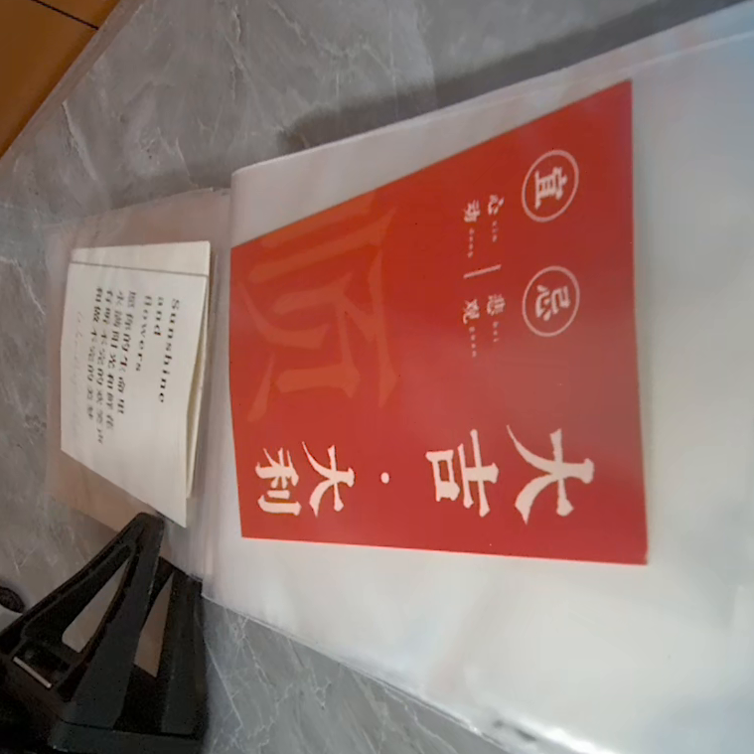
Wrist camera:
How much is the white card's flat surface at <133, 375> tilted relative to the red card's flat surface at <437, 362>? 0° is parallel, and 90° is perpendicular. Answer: 6°
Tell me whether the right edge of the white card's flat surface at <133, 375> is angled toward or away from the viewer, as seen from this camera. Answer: Toward the viewer
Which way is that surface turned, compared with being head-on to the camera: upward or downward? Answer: Upward
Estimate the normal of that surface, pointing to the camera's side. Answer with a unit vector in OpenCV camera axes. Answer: [-0.74, -0.18, -0.65]
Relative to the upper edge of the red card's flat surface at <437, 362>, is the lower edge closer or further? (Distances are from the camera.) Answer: Closer
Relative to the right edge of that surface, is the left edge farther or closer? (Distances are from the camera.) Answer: Farther
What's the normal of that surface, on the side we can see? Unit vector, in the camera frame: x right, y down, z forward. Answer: [-0.71, -0.09, -0.70]
